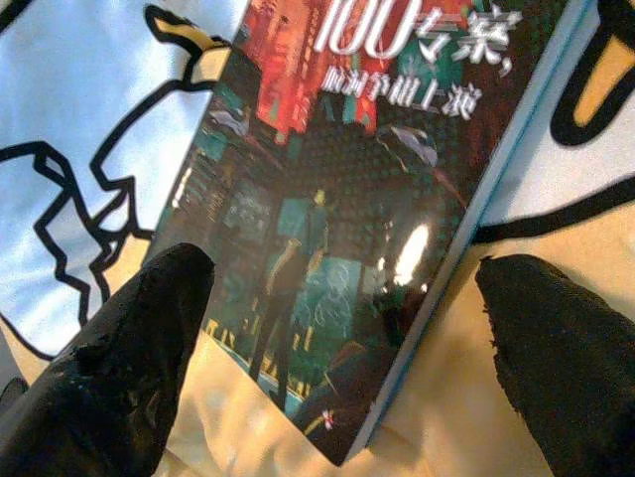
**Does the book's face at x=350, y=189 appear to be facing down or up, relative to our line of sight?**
up

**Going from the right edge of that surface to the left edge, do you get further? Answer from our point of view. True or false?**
true

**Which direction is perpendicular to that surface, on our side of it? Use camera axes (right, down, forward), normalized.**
x=-0.64, y=-0.13, z=-0.76

